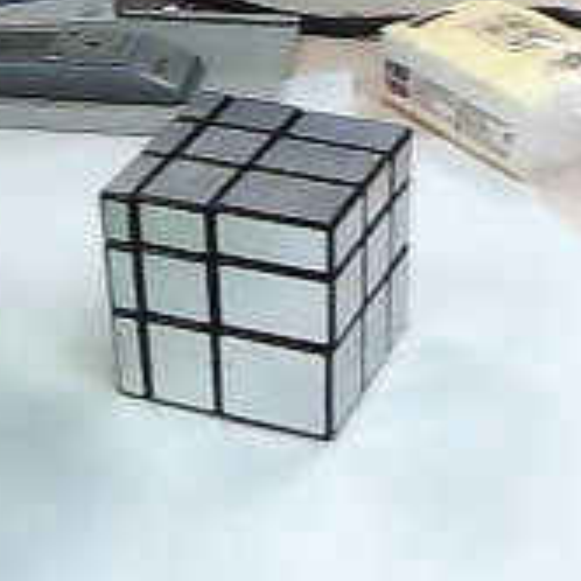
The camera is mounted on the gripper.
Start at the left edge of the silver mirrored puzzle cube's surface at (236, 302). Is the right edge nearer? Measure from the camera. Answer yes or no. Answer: yes
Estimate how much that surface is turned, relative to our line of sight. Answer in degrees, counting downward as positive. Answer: 32
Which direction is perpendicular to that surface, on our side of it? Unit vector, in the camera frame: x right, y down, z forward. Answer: x=-0.37, y=0.48, z=-0.79
